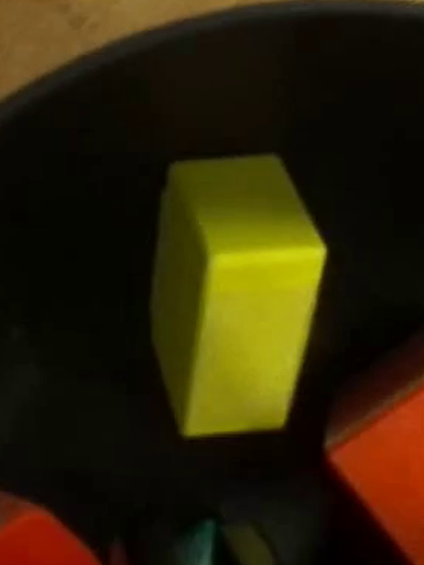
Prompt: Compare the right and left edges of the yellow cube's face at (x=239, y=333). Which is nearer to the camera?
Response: The left edge

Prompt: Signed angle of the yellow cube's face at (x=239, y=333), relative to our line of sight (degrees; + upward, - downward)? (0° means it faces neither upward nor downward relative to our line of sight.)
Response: -33

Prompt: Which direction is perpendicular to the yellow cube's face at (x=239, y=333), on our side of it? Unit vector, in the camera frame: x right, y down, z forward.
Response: x=0.19, y=0.50, z=-0.84

